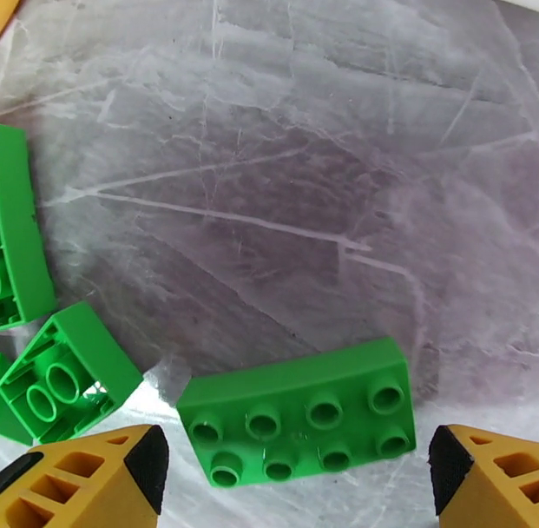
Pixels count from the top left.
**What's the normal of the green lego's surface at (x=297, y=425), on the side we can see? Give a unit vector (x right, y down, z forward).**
x=-0.09, y=0.08, z=-0.99

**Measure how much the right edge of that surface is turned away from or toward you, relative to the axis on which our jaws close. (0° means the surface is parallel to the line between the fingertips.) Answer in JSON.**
{"direction": "toward", "degrees": 1}

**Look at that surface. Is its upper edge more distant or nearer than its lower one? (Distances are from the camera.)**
nearer

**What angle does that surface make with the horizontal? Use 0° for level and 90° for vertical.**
4°

